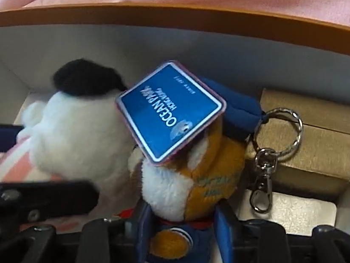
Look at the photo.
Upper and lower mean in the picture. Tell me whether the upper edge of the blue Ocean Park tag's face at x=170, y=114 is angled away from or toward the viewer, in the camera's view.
away
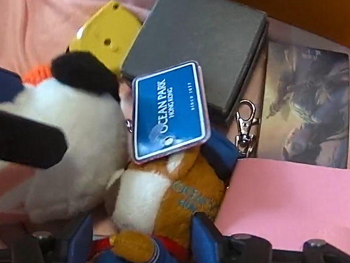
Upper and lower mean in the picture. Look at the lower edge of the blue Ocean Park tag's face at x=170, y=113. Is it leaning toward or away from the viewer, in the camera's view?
toward
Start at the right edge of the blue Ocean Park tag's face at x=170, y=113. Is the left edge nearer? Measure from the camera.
no
